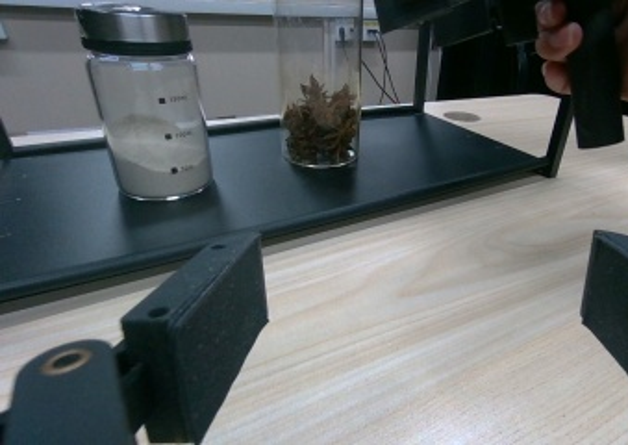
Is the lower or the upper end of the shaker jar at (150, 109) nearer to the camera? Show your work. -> Ends: upper (127, 4); lower (170, 200)
Axis, lower to upper (right, down, forward): [-0.04, -0.89, -0.46]
Result: the upper end
